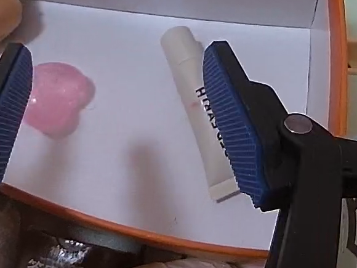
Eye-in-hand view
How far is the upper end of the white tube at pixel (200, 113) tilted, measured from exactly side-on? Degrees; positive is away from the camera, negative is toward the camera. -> 19
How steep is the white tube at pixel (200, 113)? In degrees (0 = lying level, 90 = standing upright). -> 6 degrees.
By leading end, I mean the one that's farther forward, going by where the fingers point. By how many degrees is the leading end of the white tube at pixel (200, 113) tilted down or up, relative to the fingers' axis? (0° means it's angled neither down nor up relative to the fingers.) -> Up by 29 degrees.
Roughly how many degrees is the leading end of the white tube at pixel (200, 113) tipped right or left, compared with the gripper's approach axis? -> Left by 11 degrees.
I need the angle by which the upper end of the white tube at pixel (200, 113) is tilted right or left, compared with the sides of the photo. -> Left by 17 degrees.
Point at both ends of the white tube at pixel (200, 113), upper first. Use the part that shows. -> (173, 27) and (224, 199)
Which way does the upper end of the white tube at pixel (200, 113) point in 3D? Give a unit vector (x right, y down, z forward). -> [-0.25, -0.93, 0.27]
